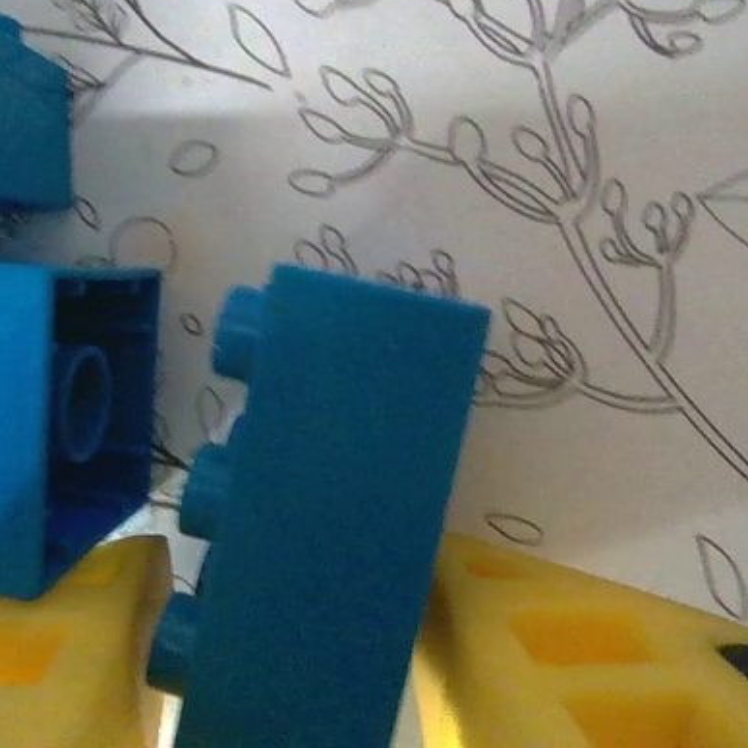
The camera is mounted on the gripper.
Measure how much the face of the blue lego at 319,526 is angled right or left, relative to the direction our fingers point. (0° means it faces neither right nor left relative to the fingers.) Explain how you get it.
Normal (right, down, forward): (0.01, 0.15, -0.99)
Fingers: (-0.12, -0.53, 0.84)
Result: left by 7 degrees
